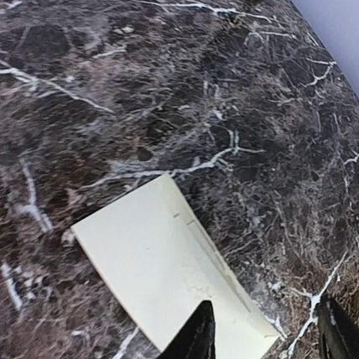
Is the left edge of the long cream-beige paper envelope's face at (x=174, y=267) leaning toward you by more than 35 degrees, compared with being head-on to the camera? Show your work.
Normal (right, down, forward): [0.35, -0.30, -0.89]
Result: Nope

